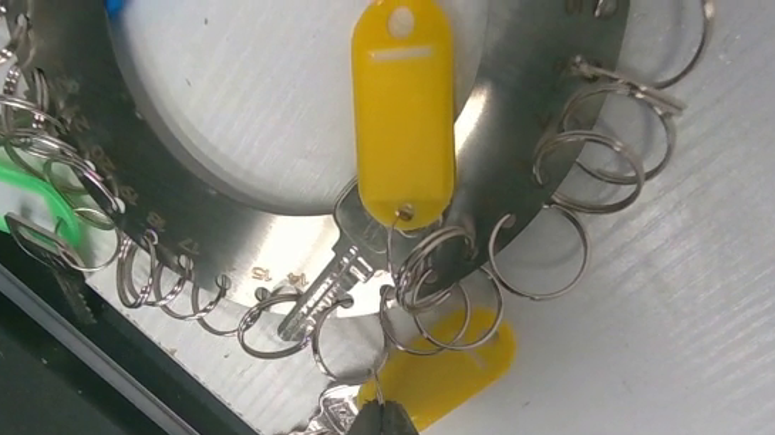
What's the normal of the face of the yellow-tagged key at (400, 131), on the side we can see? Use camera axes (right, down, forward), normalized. x=-0.22, y=0.17, z=-0.96
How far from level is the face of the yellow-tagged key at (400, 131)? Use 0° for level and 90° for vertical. 2 degrees
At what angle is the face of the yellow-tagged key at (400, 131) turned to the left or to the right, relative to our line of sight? 12 degrees to the left
